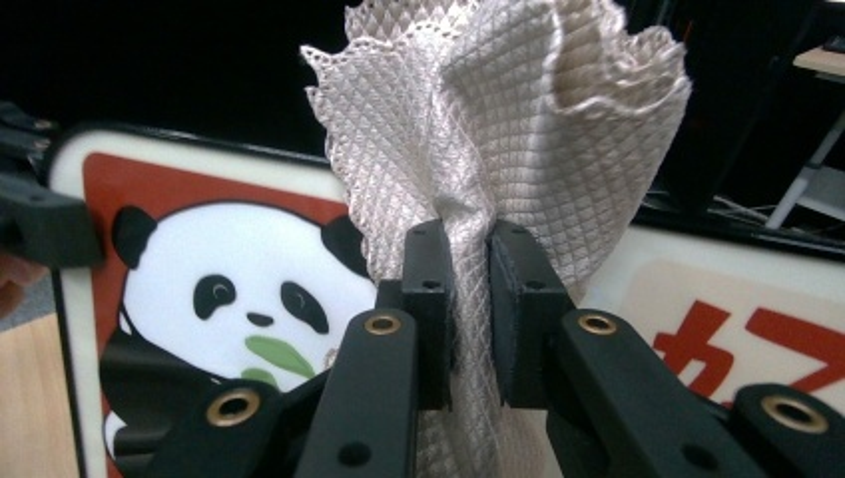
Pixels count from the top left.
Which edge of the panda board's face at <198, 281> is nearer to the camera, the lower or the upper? Upper.
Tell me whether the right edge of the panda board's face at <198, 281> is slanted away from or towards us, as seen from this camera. Towards.
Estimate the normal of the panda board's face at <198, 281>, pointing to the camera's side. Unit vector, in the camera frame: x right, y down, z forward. (-0.18, 0.28, -0.94)
